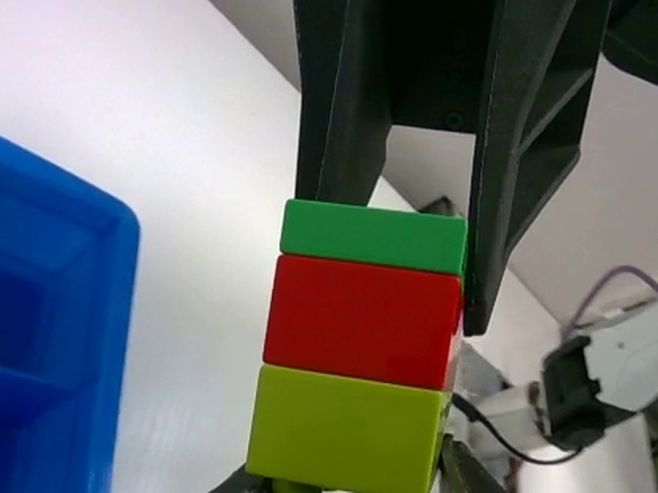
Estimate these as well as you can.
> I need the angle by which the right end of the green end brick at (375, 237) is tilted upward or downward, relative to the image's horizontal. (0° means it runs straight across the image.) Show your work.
Ends: right (466, 249); left (282, 225)
Result: 7 deg down
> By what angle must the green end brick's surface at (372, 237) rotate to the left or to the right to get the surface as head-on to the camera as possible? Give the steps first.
Normal (right, down, forward): [-0.17, -0.25, -0.95]
Result: Turn it 6 deg right
